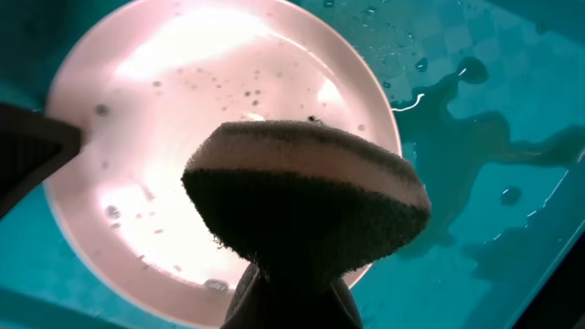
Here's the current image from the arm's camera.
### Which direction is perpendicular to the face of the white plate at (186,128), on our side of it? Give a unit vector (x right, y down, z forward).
(-0.01, 0.27, -0.96)

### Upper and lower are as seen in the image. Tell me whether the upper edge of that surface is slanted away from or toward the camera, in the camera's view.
Toward the camera

